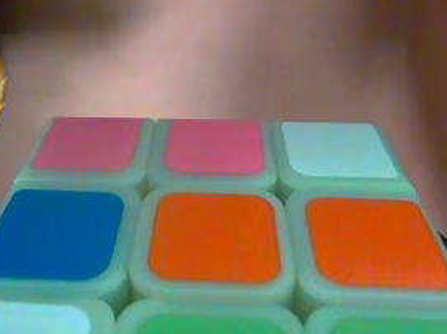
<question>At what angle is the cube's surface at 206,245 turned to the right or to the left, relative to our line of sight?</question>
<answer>1° right.</answer>
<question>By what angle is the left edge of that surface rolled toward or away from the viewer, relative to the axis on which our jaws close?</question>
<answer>0°.</answer>
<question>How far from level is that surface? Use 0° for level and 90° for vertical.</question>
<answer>74°.</answer>
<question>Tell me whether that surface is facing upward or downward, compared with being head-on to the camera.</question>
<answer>Up.</answer>
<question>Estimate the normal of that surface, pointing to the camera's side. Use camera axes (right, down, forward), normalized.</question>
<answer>x=0.03, y=-0.76, z=-0.65</answer>
